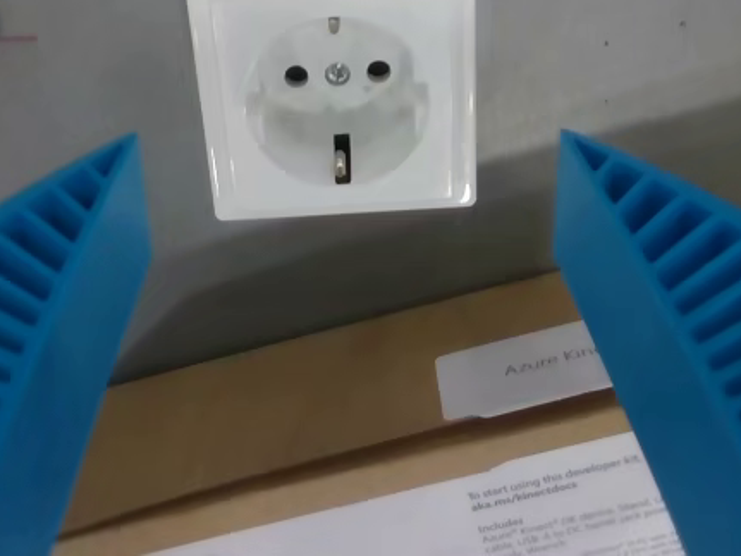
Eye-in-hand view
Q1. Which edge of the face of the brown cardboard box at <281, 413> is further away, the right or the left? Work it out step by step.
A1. Normal (right, down, forward): x=-0.29, y=-0.83, z=-0.48
Result: the left edge

